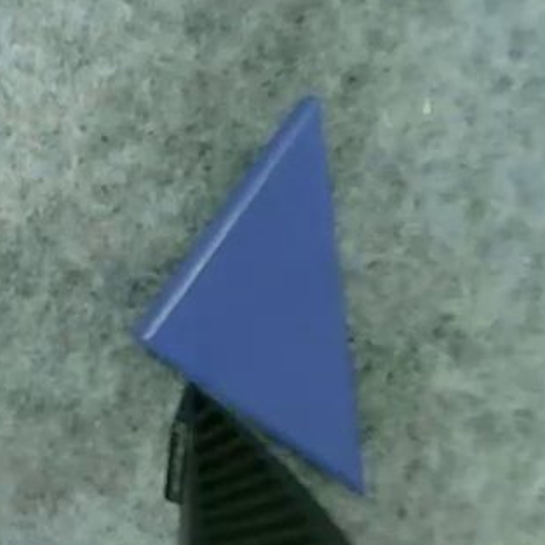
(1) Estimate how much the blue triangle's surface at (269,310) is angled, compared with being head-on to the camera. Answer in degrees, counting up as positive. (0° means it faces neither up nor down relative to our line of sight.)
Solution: -8
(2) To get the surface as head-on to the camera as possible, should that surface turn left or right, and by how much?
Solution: Turn it 20° left
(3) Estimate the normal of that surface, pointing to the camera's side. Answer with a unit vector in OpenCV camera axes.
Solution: x=0.35, y=0.09, z=-0.93
